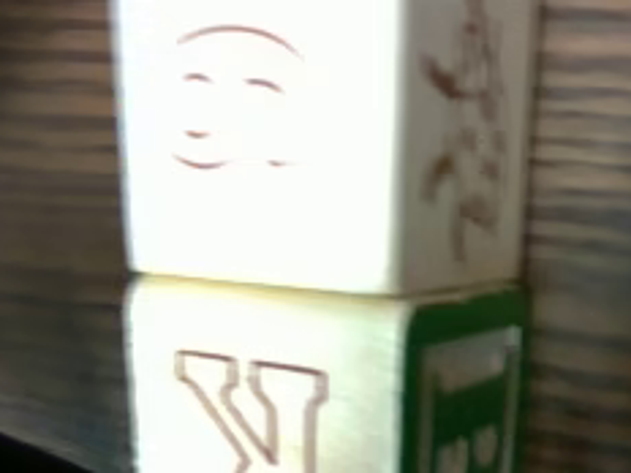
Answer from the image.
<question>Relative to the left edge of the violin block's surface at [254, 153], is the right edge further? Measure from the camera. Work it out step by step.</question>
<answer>Normal (right, down, forward): x=-0.57, y=0.02, z=-0.82
Result: No.</answer>
